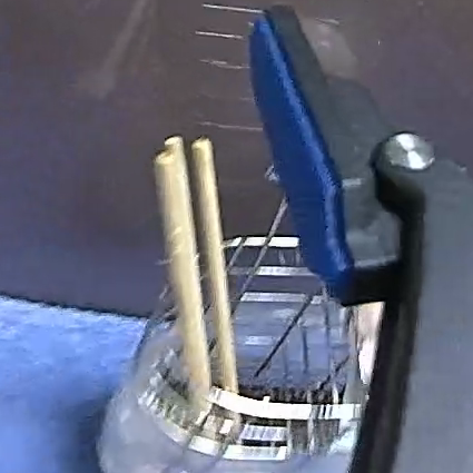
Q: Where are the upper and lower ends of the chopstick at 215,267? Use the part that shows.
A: 200,138 and 229,395
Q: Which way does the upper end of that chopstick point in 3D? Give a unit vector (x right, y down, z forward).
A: [-0.11, -0.92, -0.37]
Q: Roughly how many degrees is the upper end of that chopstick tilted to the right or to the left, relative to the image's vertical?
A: To the left by 7°.
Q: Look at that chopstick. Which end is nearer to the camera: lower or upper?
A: The upper end.
